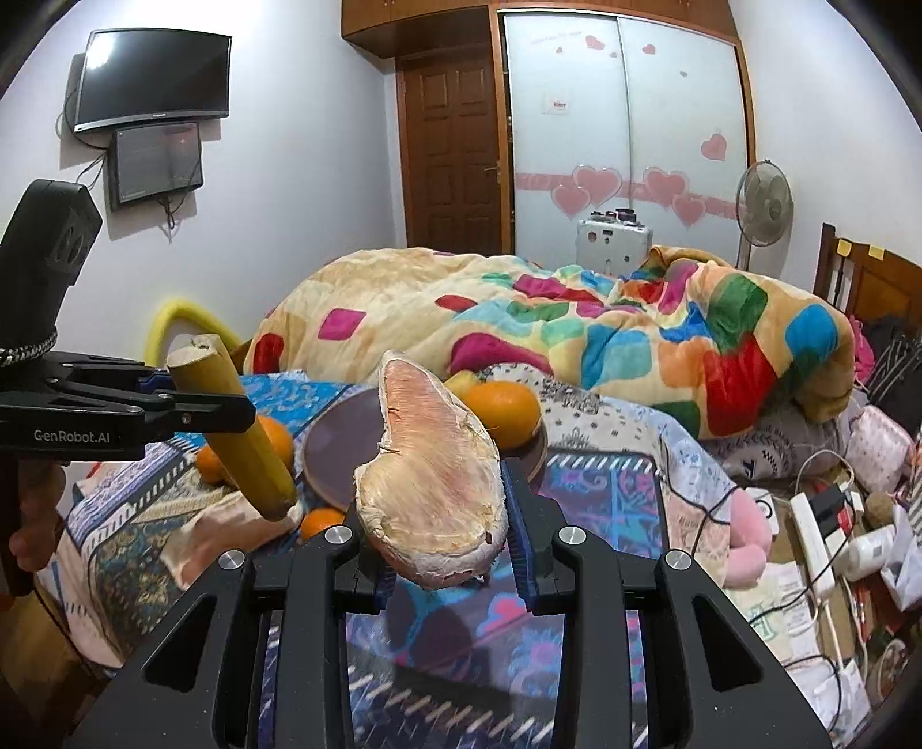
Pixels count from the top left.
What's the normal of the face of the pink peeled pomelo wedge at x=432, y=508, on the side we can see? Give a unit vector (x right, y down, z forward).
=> (0.33, -0.74, -0.58)
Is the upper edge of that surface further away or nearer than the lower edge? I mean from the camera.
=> Further away
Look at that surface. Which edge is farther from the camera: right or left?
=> Right
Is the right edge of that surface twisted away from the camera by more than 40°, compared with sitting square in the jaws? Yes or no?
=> No
